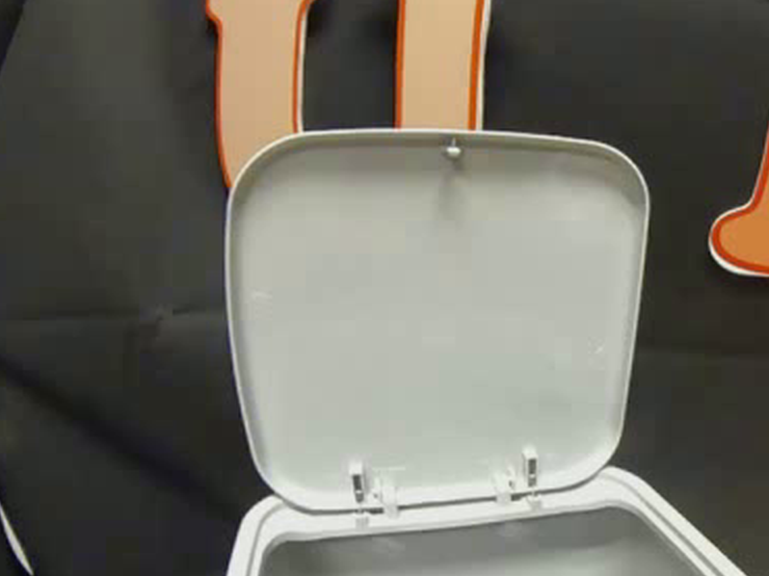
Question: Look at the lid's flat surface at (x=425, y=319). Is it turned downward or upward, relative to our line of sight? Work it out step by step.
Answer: Normal (right, down, forward): (0.05, 0.23, -0.97)
Result: down

